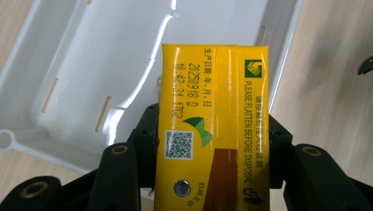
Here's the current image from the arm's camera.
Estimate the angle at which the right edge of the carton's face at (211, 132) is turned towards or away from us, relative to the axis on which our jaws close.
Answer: away by 1 degree
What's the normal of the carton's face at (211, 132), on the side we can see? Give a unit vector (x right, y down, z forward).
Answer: x=0.01, y=-0.10, z=-1.00
